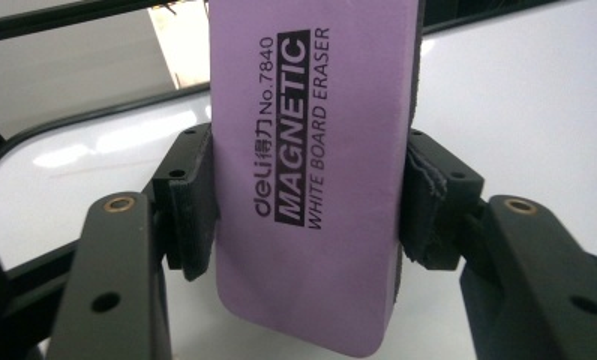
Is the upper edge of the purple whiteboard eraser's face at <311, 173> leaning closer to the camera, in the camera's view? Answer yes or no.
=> Yes.
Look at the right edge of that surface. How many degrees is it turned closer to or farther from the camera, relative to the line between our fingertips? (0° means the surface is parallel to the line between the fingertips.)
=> Closer by 23 deg.
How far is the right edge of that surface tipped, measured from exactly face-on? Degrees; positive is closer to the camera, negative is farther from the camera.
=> 18
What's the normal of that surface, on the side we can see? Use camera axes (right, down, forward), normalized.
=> (-0.33, 0.22, -0.92)
